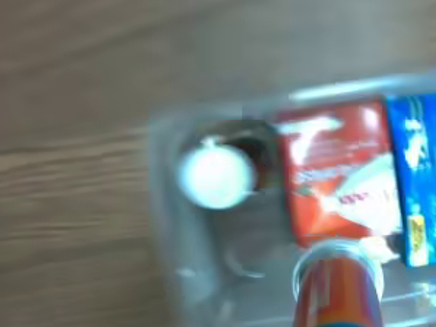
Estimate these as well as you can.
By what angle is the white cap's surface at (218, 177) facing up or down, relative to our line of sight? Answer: 9 degrees down
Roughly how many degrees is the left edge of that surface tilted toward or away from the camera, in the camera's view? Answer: 9 degrees away from the camera
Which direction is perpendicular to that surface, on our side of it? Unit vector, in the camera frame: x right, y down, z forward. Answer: [-0.16, 0.13, -0.98]
